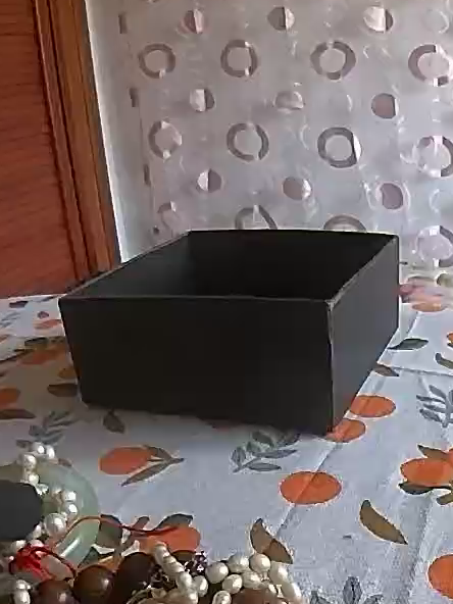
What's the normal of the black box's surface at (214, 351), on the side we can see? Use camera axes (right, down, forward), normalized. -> (-0.42, 0.34, -0.84)
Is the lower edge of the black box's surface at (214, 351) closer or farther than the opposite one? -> Farther
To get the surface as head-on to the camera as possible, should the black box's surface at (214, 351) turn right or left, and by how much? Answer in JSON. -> {"turn": "right", "degrees": 28}
